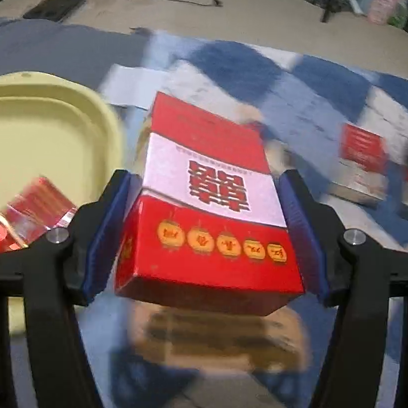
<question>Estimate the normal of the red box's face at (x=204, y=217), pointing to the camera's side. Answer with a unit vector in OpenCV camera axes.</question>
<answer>[0.39, -0.57, -0.72]</answer>
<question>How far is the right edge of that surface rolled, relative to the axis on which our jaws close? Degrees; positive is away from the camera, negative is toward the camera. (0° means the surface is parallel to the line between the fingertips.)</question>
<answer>22</answer>
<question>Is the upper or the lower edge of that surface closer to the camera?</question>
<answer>The lower edge.</answer>
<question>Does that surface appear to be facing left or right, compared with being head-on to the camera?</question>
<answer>Right.</answer>
